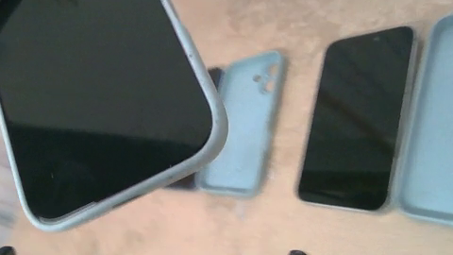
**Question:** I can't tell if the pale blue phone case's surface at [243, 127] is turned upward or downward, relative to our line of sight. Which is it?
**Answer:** up

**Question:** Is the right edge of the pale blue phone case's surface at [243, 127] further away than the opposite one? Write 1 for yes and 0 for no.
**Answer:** 0

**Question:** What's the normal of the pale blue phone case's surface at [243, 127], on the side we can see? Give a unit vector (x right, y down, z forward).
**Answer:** [-0.60, -0.39, -0.70]

